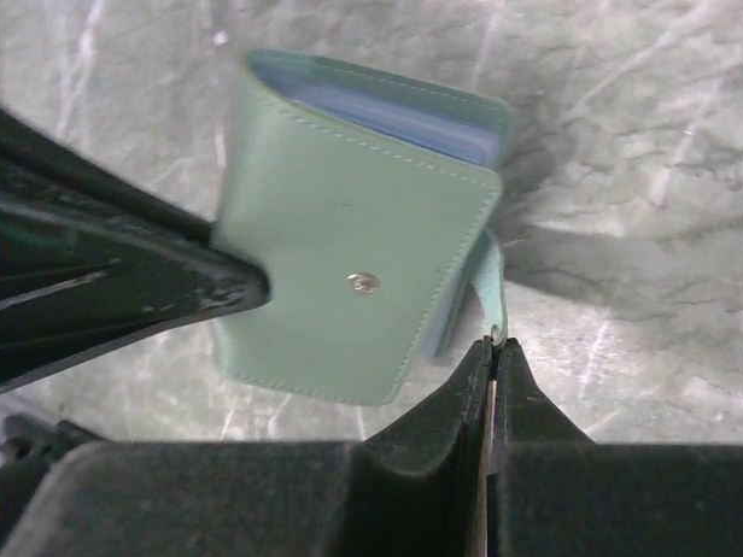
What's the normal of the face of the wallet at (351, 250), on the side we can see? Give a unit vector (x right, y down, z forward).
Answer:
(-0.27, 0.53, -0.80)
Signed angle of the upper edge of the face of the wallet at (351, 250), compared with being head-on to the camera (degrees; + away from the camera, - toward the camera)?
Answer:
-31
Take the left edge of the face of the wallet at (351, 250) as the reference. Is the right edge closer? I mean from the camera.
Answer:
yes
